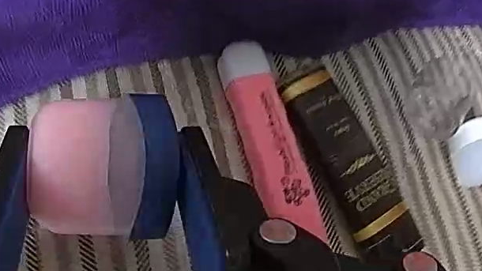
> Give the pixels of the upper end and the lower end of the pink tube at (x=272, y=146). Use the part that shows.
(x=230, y=45) and (x=309, y=248)
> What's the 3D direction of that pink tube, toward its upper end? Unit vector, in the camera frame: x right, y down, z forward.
(-0.35, -0.90, 0.25)
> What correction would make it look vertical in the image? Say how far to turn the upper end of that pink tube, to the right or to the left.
Turn it right by 21°
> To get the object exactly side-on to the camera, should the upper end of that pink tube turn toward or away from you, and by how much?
Turn it toward me by 12°
